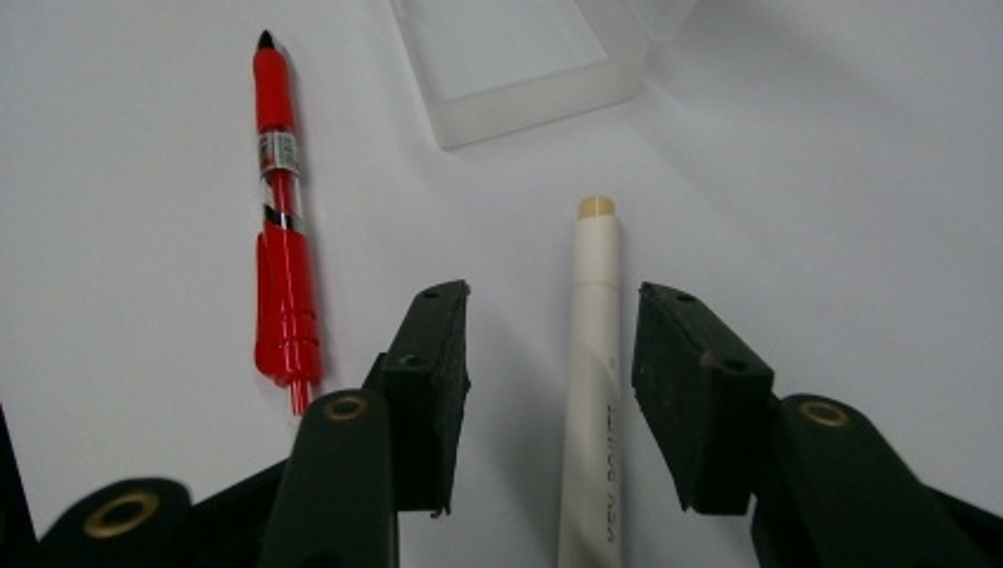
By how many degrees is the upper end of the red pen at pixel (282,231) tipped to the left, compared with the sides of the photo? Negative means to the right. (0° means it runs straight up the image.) 4
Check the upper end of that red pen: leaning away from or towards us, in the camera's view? away
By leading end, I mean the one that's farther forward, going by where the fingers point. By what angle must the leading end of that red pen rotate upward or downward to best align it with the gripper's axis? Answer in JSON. {"turn": "down", "degrees": 45}
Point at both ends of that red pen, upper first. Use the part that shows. (270,32) and (294,416)
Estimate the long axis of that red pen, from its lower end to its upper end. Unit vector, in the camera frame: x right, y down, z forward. x=-0.24, y=-0.87, z=0.43
